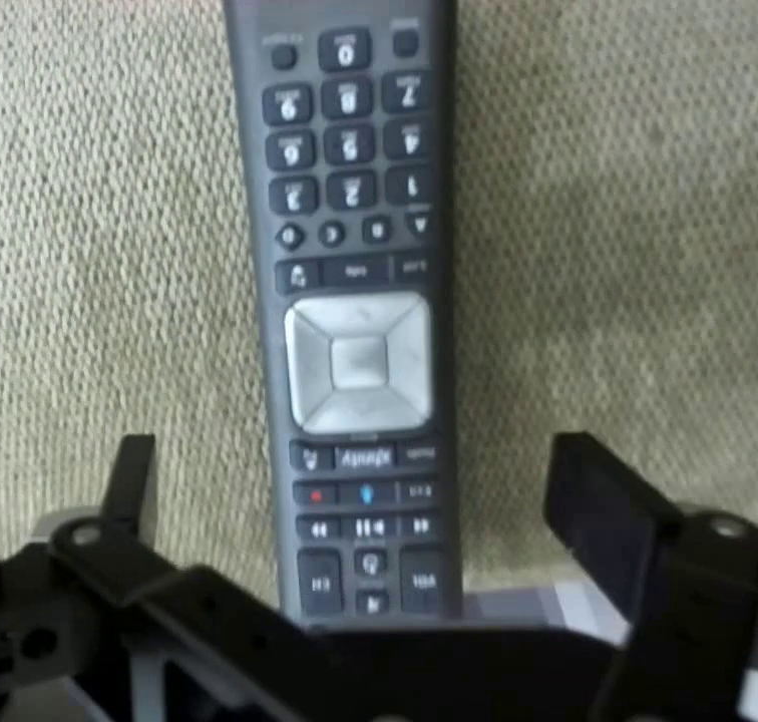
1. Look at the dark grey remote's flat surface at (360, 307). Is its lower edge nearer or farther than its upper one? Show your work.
Normal (right, down, forward): x=0.10, y=0.24, z=-0.97
Result: Farther.
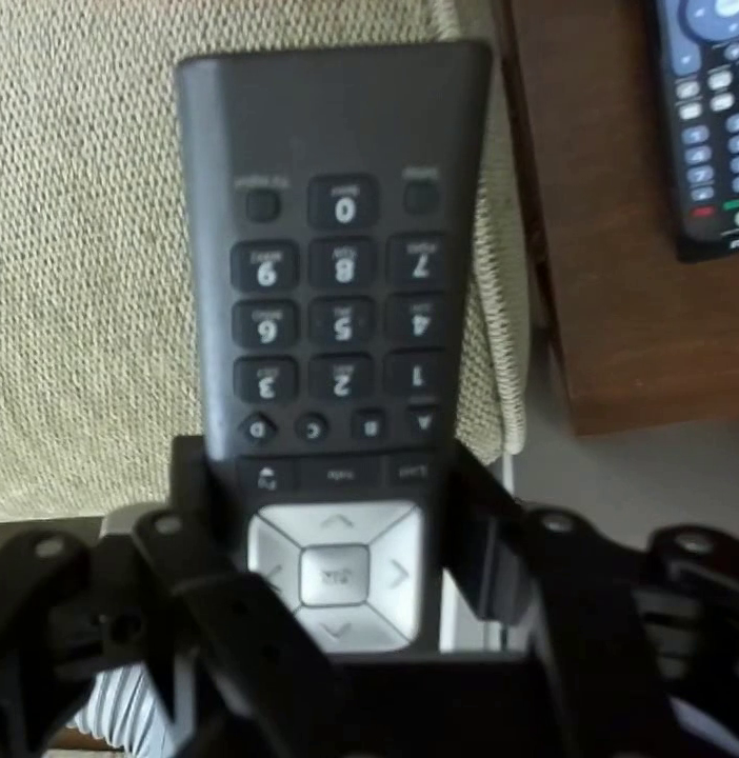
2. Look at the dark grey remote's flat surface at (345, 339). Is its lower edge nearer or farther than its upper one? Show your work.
Normal (right, down, forward): x=0.18, y=0.37, z=-0.91
Result: Farther.
